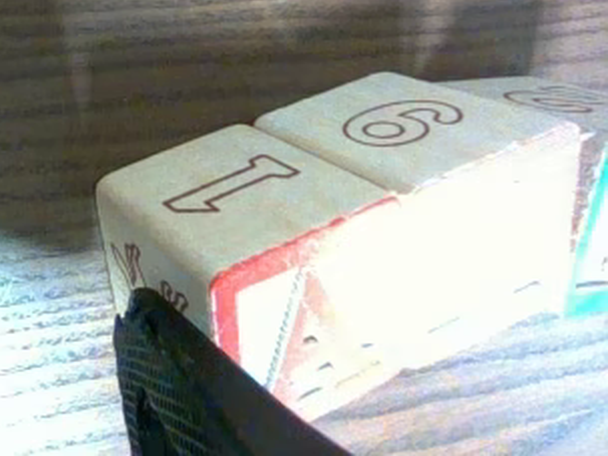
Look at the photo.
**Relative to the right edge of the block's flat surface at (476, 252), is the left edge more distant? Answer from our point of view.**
no

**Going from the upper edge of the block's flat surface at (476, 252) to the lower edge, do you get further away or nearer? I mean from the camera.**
further away

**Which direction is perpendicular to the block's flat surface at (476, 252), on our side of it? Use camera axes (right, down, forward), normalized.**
[0.68, 0.39, -0.62]

